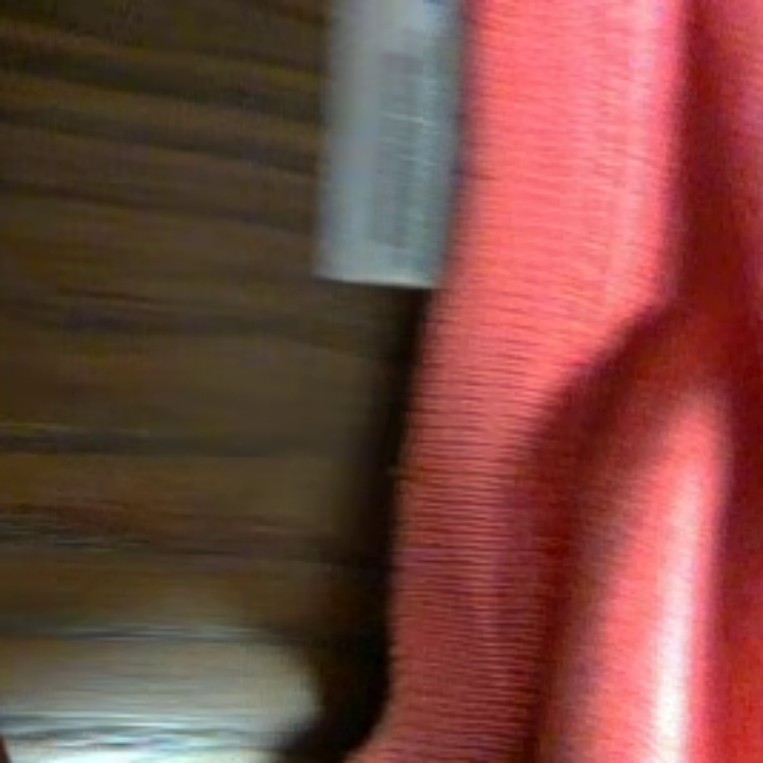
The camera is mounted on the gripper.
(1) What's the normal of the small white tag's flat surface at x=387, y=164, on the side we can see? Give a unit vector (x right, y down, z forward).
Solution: (0.44, 0.10, -0.89)
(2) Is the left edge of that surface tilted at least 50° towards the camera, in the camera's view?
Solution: no
